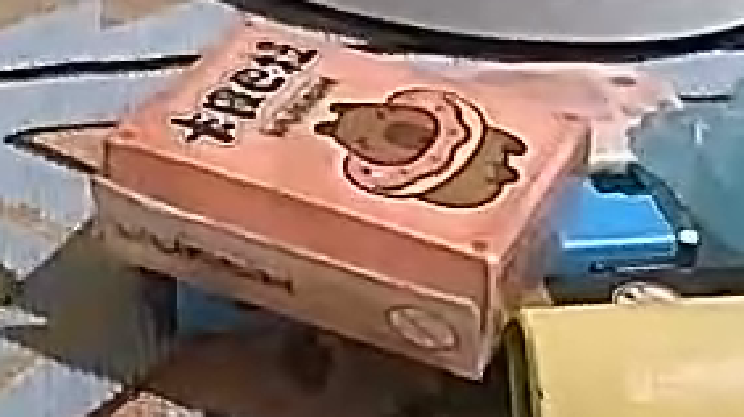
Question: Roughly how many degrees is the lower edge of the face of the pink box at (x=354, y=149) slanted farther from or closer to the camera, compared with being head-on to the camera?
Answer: 57° closer.

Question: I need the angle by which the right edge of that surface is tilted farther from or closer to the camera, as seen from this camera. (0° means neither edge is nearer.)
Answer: 6° farther.

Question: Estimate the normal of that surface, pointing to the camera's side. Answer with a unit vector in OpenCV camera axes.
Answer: [0.07, -0.81, -0.58]

